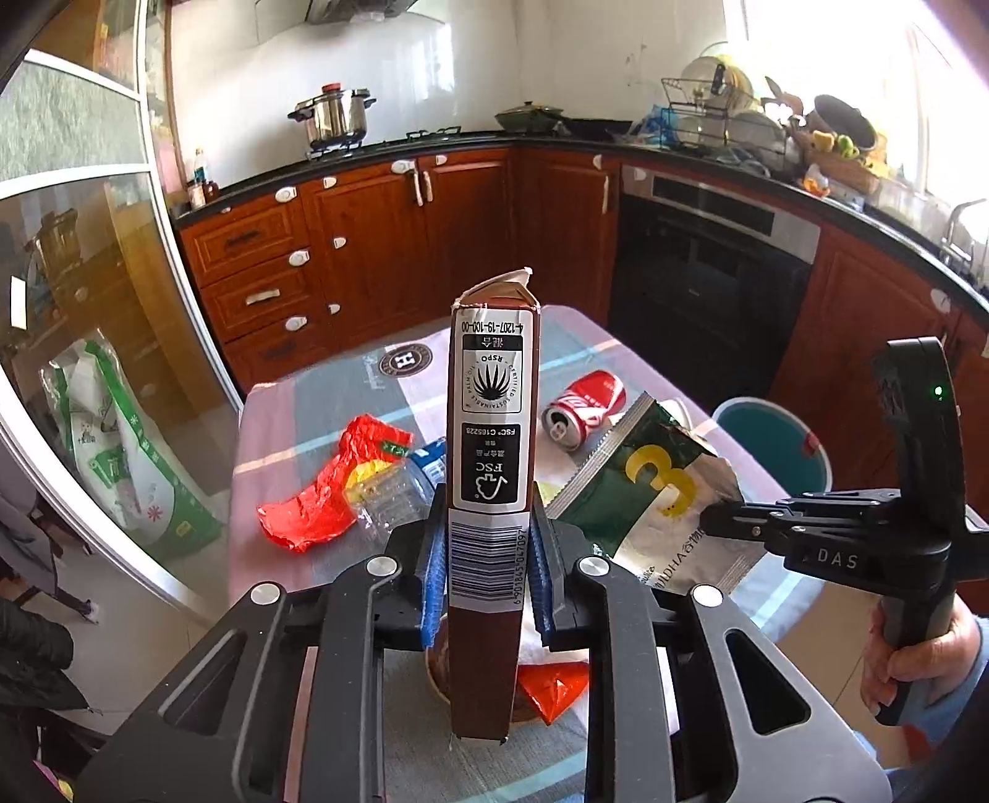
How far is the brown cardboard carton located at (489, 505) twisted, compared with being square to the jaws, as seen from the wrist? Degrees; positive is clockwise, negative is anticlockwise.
1

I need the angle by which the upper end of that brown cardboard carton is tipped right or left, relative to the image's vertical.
right by 2 degrees

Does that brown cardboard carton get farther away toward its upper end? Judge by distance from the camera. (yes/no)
no

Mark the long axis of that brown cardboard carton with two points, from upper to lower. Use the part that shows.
(496, 267) and (480, 739)

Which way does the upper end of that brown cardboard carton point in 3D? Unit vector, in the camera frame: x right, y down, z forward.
x=0.03, y=-0.99, z=-0.14

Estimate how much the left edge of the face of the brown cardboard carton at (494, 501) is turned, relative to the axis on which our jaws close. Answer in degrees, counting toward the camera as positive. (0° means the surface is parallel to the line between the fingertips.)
-4

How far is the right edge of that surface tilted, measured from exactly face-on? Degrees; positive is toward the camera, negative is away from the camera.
1

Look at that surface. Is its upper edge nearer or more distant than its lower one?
nearer

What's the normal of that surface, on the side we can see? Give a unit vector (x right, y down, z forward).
x=-0.02, y=0.14, z=-0.99

